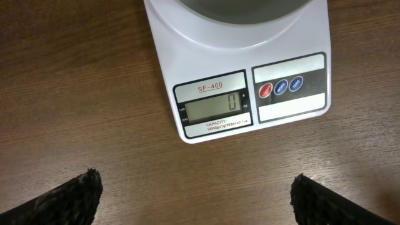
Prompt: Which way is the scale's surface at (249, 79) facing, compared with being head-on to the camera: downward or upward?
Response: Down.

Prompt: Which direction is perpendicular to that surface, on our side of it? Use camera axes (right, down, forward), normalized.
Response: [0.03, 0.32, -0.95]

